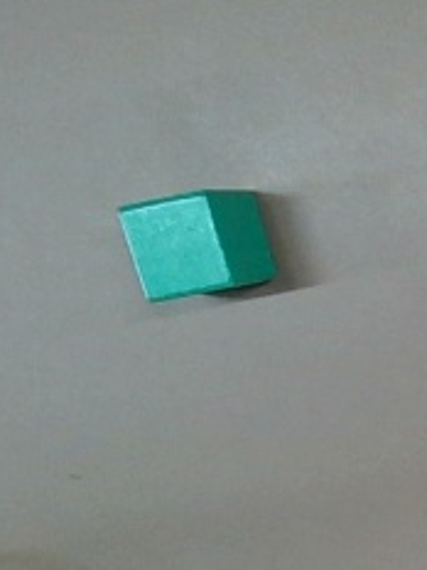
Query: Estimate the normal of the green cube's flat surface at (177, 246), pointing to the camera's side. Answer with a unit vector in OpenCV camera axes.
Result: [-0.47, 0.09, -0.88]
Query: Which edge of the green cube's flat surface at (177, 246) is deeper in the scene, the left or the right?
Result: Left.
